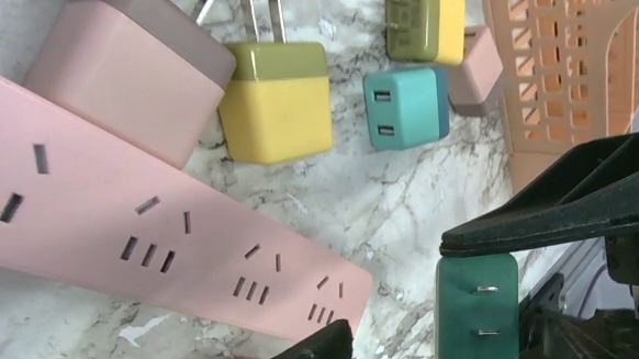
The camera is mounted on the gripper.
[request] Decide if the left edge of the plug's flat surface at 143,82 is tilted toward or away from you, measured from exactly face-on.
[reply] Toward.
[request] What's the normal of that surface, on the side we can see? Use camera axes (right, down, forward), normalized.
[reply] x=0.67, y=0.05, z=-0.74
